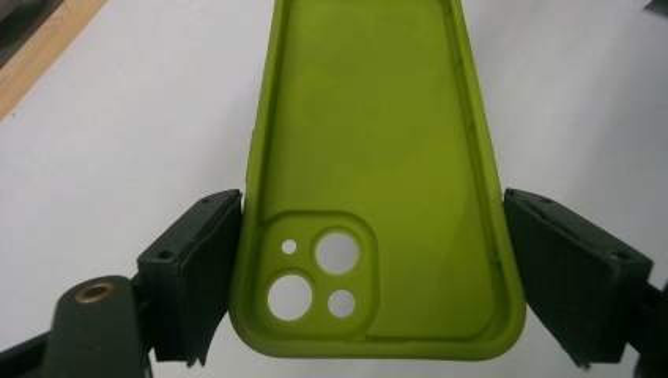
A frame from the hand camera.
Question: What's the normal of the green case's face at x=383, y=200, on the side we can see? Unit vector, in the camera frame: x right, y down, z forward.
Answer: (-0.02, -0.43, -0.90)

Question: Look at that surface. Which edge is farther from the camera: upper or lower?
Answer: The upper edge

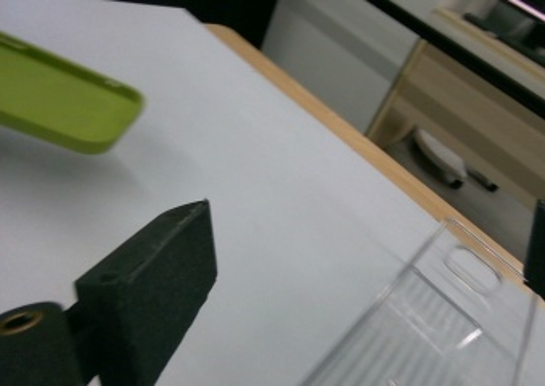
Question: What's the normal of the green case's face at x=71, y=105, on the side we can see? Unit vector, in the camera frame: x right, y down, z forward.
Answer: (0.35, -0.65, -0.67)

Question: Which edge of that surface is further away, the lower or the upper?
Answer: The upper edge

